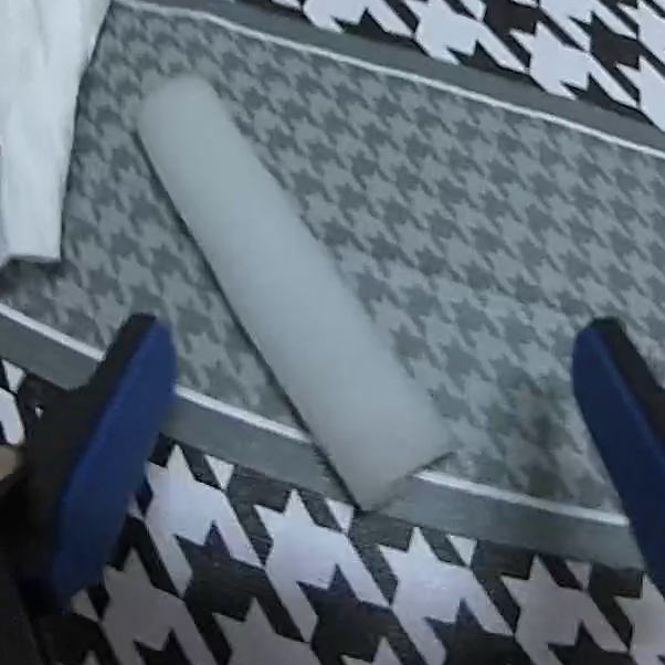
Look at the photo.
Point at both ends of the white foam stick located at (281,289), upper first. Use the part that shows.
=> (162,85) and (411,486)
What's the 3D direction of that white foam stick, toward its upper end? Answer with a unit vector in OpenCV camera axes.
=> [-0.52, -0.80, 0.30]
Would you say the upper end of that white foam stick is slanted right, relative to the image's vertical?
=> nope
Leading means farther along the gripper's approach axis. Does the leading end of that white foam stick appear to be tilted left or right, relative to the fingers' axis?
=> left
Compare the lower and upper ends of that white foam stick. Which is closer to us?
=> lower
